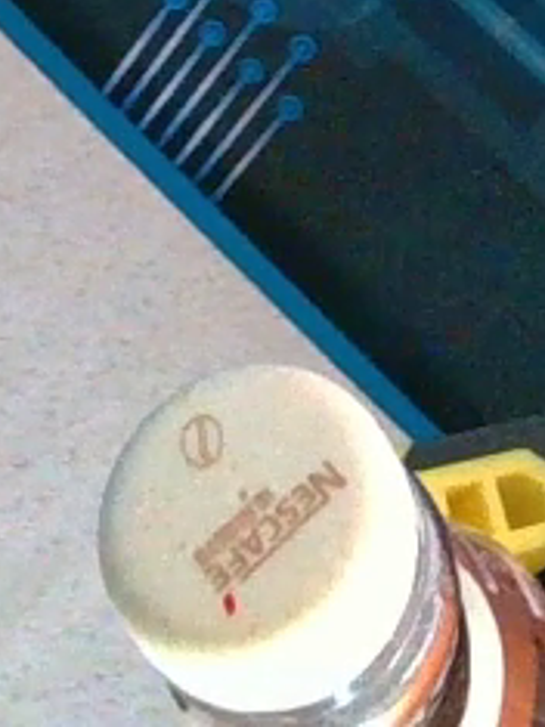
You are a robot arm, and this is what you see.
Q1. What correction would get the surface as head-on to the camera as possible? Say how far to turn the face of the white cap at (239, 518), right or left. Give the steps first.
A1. Normal (right, down, forward): [-0.30, -0.39, -0.87]
Result: Turn it 20° right.

